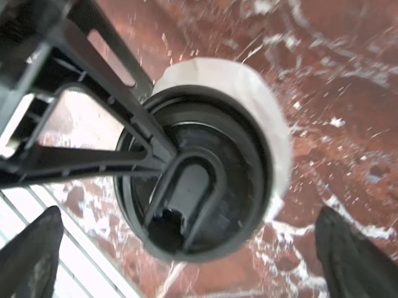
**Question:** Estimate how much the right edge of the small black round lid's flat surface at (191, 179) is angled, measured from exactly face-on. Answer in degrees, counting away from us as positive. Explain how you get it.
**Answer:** Normal (right, down, forward): (0.03, 0.25, -0.97)
Result: 0

